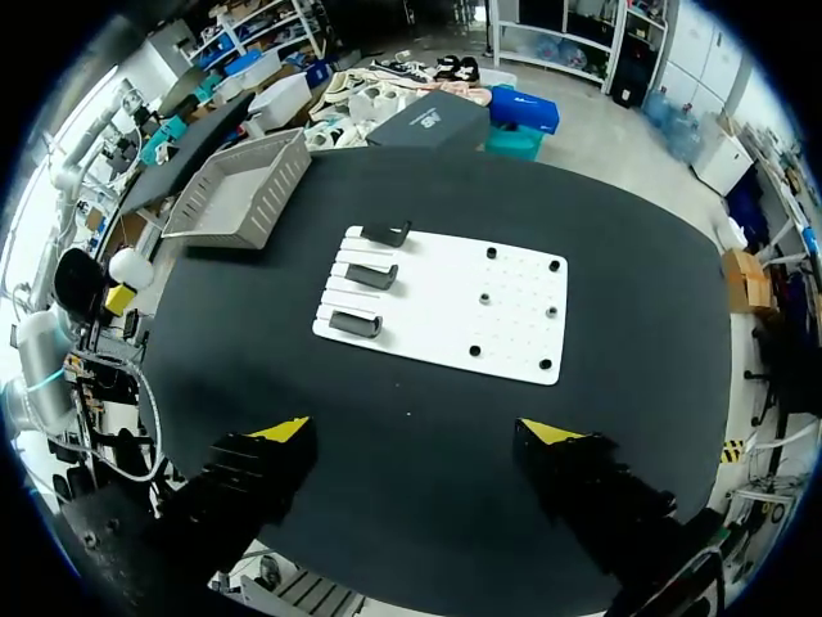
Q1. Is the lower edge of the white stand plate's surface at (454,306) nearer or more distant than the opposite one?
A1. Nearer.

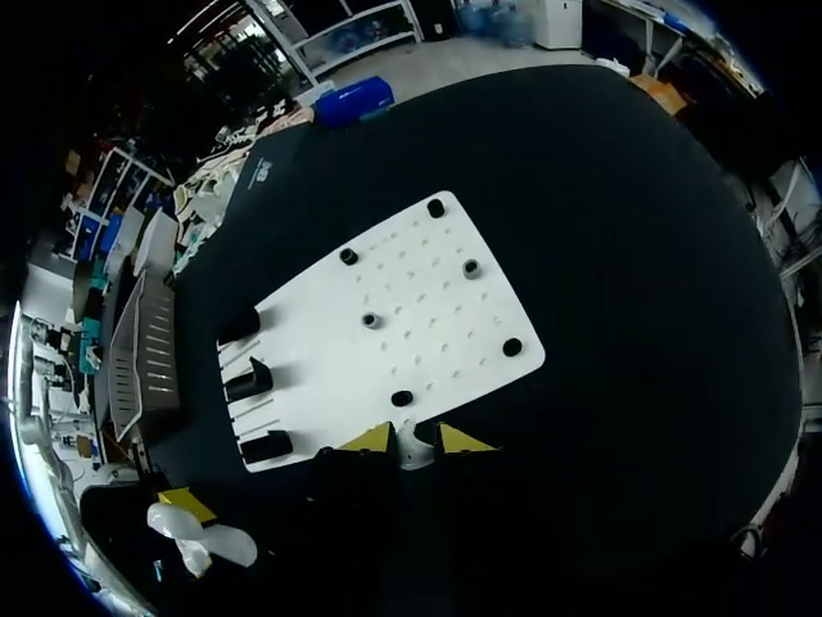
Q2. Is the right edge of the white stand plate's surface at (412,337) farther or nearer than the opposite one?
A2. Nearer.

